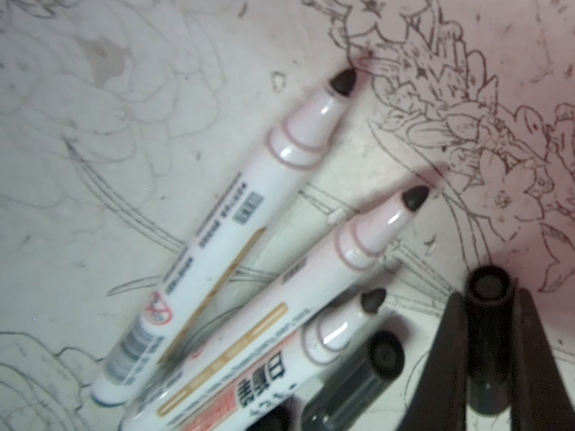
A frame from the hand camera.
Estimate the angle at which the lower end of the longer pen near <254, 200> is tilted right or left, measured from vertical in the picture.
38° left

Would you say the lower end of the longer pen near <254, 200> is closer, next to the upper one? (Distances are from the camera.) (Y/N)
N

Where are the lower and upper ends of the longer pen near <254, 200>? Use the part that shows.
<97, 403> and <354, 70>

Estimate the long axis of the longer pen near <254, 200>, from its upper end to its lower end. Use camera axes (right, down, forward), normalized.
[-0.45, 0.60, 0.66]

